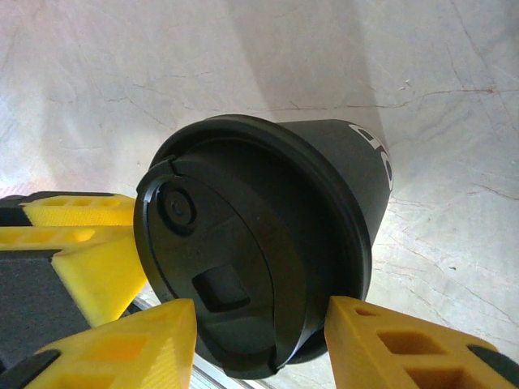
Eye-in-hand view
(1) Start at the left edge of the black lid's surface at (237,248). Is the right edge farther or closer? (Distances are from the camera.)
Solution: Closer
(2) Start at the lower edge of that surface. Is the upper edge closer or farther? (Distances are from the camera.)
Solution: Closer
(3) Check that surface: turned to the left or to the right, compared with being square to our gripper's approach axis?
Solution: Left
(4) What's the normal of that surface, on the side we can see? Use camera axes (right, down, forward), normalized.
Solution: (-0.55, 0.27, -0.79)
